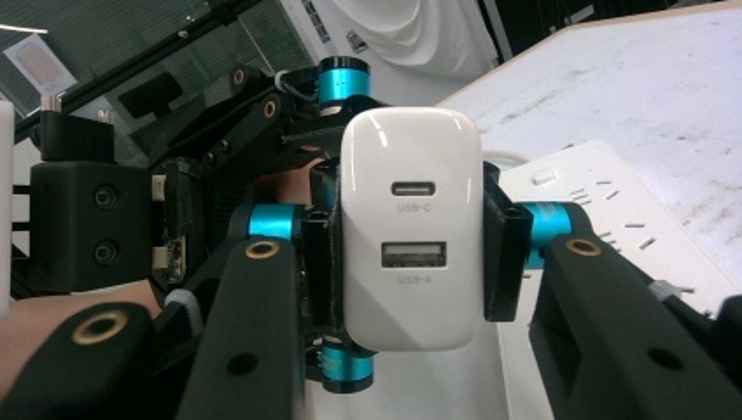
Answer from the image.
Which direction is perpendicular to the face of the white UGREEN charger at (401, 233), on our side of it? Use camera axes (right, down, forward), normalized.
x=0.03, y=0.05, z=-1.00
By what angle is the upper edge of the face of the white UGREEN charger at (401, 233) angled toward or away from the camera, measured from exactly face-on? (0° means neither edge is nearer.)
Toward by 7 deg.
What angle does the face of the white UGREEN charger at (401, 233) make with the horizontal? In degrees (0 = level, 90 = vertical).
69 deg.
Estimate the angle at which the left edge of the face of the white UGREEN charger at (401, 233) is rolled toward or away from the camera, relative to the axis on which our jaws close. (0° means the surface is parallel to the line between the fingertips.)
Toward by 1 deg.
